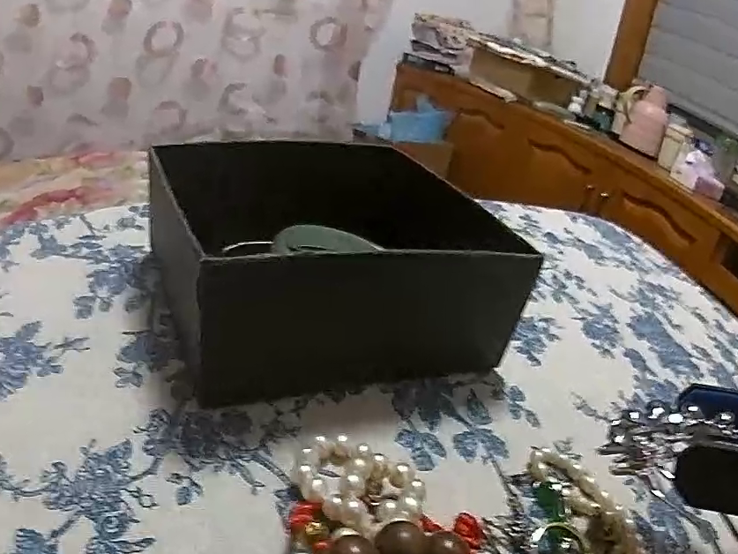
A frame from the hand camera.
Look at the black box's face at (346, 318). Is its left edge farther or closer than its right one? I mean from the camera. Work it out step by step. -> Normal (right, down, forward): (0.41, 0.51, -0.75)
Result: Closer.
